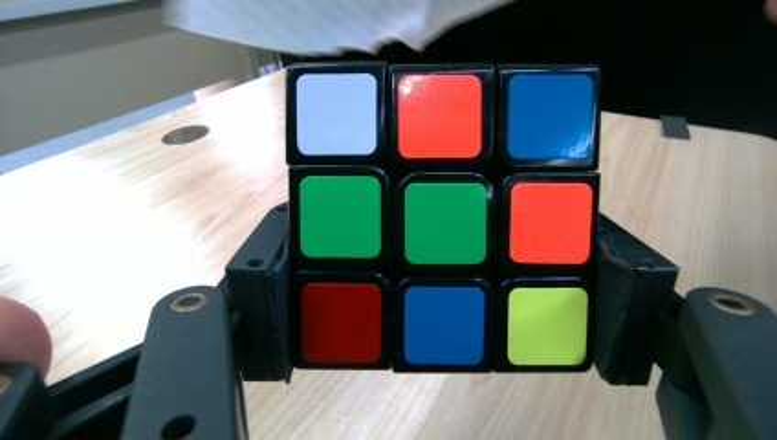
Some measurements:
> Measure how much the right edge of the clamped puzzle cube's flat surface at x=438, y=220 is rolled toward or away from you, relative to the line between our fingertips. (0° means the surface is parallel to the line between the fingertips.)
3 degrees toward.
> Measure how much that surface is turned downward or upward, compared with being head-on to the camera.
6 degrees down.
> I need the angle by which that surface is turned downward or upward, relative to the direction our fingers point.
12 degrees up.
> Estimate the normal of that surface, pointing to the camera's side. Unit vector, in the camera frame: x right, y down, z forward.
[-0.05, 0.10, -0.99]
